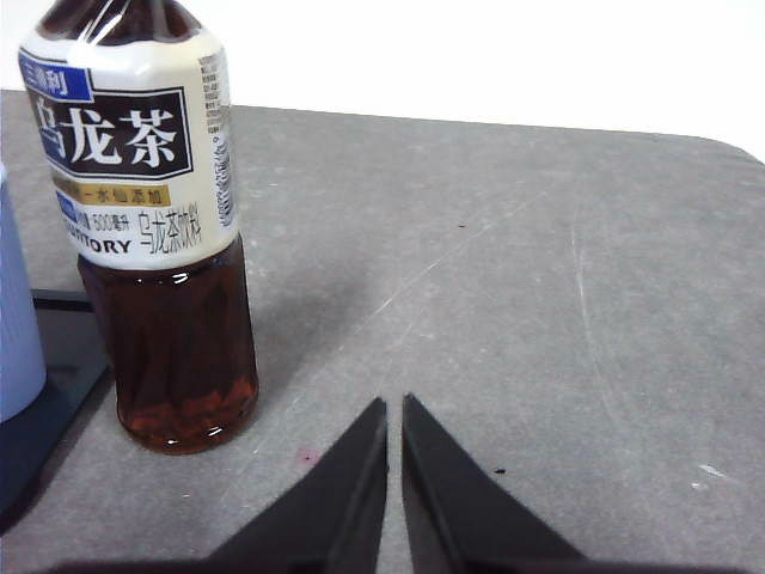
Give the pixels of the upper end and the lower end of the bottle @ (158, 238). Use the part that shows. (109, 0) and (202, 449)
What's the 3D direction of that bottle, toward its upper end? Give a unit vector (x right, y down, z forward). [0.05, -0.82, -0.57]
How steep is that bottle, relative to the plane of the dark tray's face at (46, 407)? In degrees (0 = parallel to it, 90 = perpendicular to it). 87°
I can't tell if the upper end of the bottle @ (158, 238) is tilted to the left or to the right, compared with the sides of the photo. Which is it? left
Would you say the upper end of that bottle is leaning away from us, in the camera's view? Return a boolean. false
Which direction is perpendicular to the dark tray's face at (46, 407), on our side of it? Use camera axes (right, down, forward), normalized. [-0.01, -0.82, -0.57]
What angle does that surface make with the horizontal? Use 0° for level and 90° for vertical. 4°
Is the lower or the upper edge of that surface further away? upper
